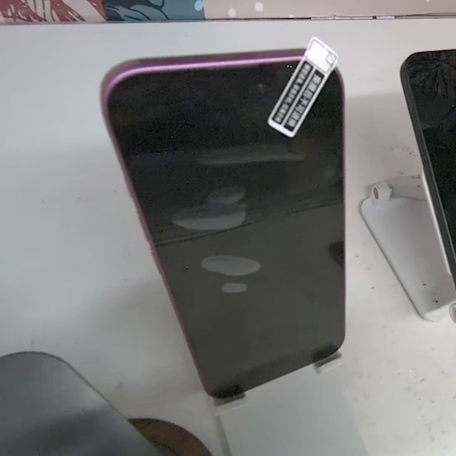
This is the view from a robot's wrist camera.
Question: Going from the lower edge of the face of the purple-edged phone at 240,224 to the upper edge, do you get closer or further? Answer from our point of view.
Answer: Closer.

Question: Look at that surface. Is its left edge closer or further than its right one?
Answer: Closer.

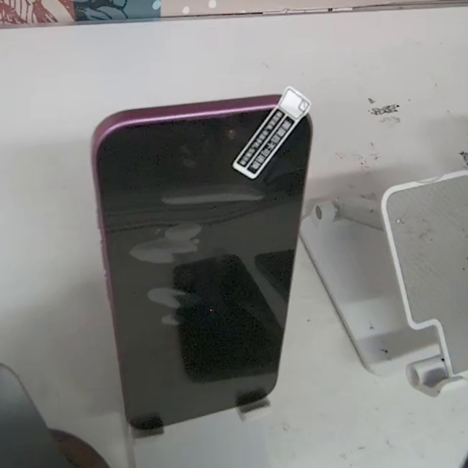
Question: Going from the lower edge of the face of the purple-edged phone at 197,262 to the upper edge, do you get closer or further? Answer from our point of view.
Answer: Closer.

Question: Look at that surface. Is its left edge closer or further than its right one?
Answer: Closer.

